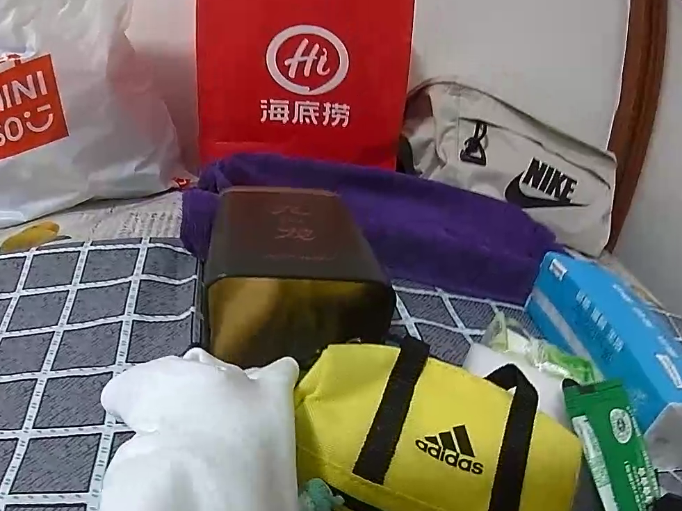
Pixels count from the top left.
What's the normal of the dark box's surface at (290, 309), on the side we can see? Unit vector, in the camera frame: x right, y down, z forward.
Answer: (0.17, 0.45, -0.88)
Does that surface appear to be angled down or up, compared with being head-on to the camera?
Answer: Down
